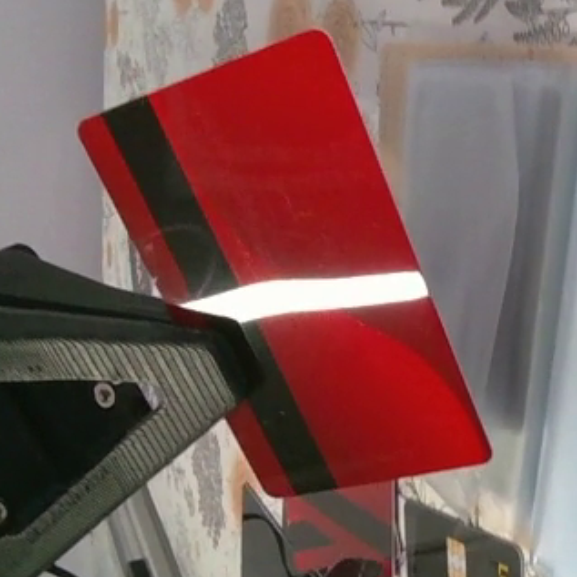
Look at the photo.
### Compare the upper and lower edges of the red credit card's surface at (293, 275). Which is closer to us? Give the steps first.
Normal (right, down, forward): [-0.41, 0.40, -0.82]
Result: Upper.

